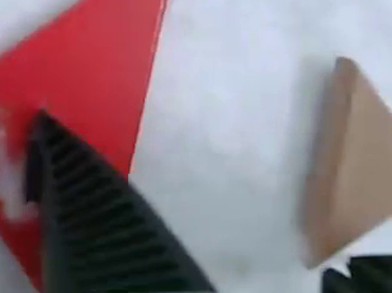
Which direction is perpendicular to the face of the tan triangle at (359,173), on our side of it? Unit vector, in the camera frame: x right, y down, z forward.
(0.24, 0.42, -0.88)
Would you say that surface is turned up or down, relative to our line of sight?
down
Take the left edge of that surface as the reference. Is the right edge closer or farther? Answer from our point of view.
farther
